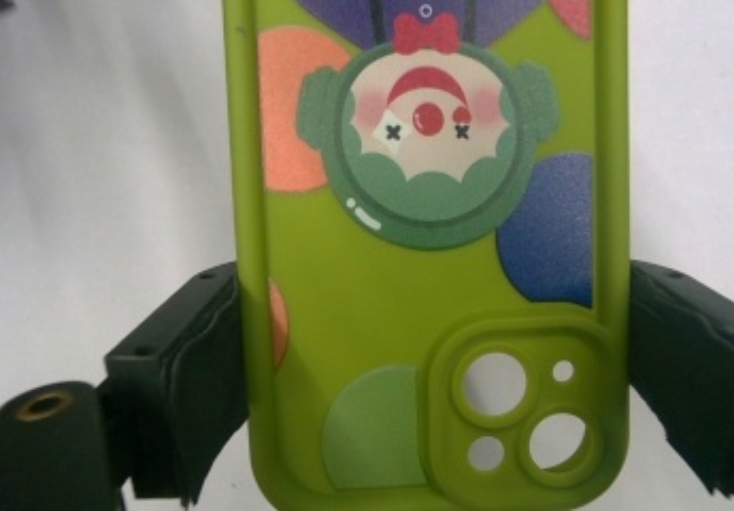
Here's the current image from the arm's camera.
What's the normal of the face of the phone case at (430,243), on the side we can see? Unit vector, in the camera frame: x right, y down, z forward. x=-0.02, y=0.10, z=-0.99
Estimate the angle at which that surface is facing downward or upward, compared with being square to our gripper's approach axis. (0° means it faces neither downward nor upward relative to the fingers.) 12 deg up
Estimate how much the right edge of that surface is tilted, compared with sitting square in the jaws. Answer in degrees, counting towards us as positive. -2
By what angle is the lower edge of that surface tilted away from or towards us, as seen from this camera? 4 deg away
